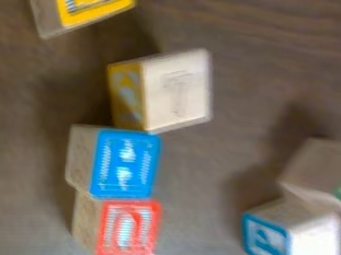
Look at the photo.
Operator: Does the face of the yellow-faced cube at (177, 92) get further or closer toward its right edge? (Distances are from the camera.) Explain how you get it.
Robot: Normal (right, down, forward): [0.57, 0.16, -0.81]
Result: further
